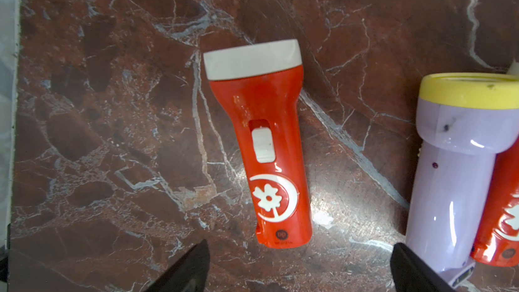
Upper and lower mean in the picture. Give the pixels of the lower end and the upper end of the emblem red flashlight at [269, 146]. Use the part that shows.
[287, 249] and [251, 44]
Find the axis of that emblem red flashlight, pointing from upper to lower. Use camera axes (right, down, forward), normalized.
x=0.19, y=0.87, z=0.46
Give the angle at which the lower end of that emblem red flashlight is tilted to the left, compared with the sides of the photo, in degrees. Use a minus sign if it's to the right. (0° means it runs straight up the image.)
-10
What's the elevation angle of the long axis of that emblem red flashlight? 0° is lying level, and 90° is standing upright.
9 deg
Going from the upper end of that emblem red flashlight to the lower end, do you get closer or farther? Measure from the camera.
farther
